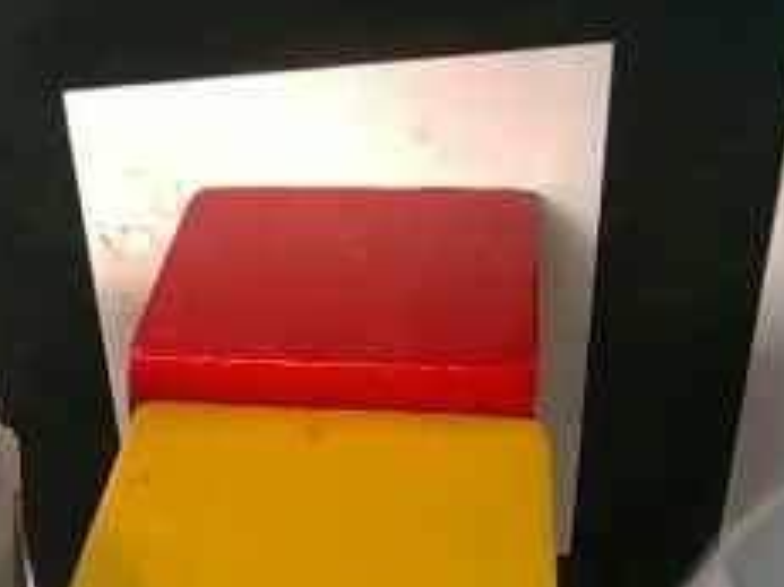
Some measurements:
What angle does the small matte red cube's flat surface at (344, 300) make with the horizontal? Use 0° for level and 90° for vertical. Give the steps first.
Normal (right, down, forward): [0.03, -0.87, -0.49]
Up: [-0.04, 0.47, -0.88]
Result: 89°.
